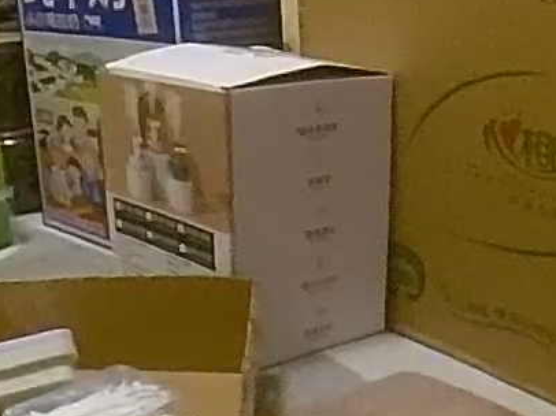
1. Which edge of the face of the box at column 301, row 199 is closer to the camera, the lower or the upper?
The upper edge.
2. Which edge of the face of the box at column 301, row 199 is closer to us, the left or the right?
The left edge.
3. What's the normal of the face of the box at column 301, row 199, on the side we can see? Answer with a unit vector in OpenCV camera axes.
(0.65, 0.20, -0.73)
